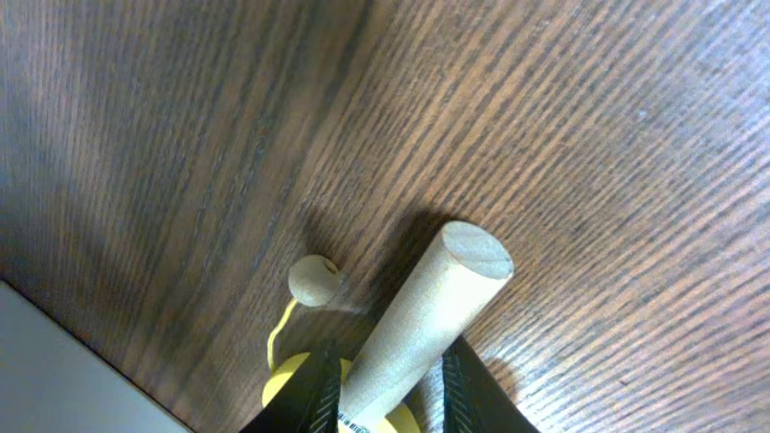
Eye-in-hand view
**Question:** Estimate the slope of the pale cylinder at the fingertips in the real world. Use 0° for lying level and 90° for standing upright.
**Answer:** 0 deg.

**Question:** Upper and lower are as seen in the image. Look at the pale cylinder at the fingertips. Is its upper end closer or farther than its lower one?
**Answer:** Closer.

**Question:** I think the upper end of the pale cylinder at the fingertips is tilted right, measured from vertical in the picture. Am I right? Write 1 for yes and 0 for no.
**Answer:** 1

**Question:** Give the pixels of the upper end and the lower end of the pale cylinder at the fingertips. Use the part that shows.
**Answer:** (489, 233) and (348, 418)

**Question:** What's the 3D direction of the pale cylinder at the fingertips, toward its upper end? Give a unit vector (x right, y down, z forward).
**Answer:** x=0.42, y=-0.76, z=-0.50

